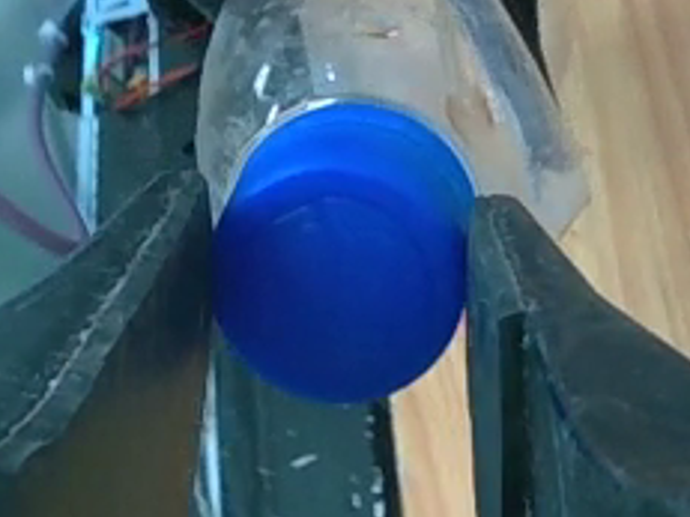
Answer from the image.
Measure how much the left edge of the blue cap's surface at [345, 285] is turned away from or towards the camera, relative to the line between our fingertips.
0 degrees.
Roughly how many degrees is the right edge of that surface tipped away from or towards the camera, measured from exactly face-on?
Towards the camera by 3 degrees.
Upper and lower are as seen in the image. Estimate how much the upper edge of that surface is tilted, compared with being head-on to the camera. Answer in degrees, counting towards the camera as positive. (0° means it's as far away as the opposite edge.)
19
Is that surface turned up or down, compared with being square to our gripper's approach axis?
Up.
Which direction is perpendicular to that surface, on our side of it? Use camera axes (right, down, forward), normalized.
[-0.05, 0.30, -0.95]
